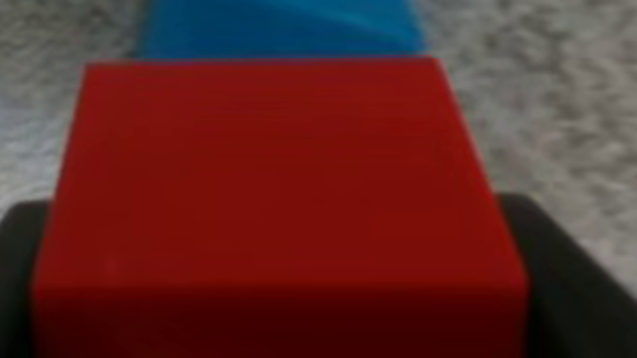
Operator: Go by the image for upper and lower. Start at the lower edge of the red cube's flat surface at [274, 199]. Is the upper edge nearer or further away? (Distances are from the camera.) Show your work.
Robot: Normal (right, down, forward): [0.03, -0.80, -0.60]
Result: further away
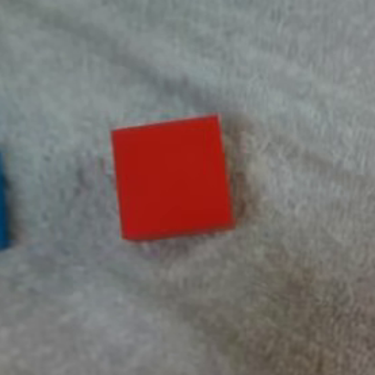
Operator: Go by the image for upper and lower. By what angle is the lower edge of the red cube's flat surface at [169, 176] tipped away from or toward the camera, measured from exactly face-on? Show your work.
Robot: Normal (right, down, forward): [-0.02, -0.09, -1.00]
Result: toward by 6 degrees
